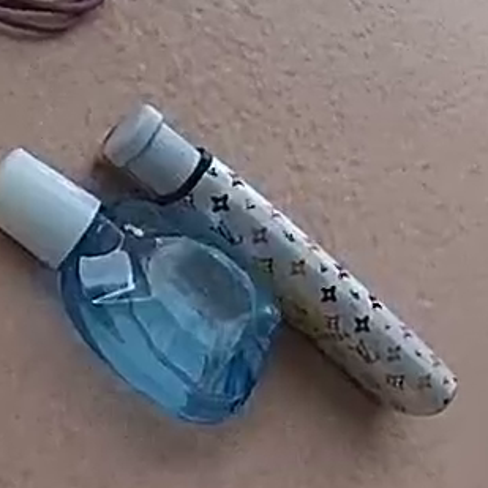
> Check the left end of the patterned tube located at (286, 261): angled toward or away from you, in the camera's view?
toward
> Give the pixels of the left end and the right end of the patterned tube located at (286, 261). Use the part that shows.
(121, 118) and (440, 414)
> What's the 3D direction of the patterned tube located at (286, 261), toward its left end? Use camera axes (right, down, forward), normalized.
x=-0.72, y=-0.61, z=-0.33
